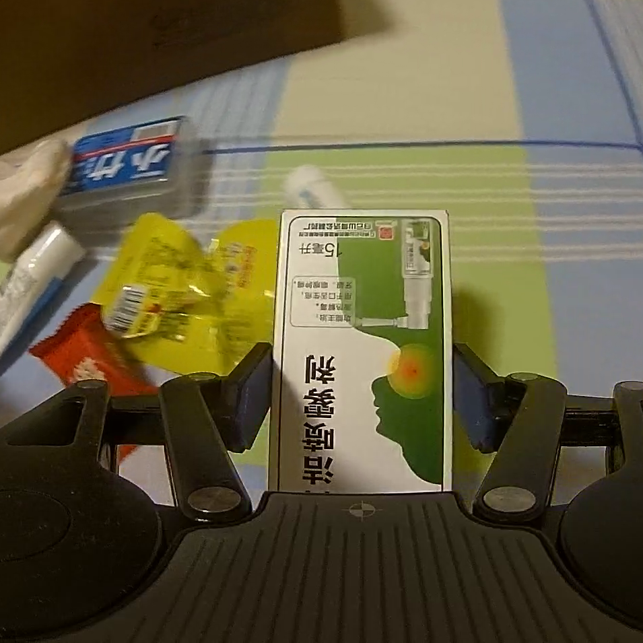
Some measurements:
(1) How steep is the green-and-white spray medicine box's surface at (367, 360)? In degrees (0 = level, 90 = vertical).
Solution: 11 deg
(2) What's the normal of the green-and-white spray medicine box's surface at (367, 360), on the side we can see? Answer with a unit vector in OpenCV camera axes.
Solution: x=-0.11, y=-0.20, z=-0.97
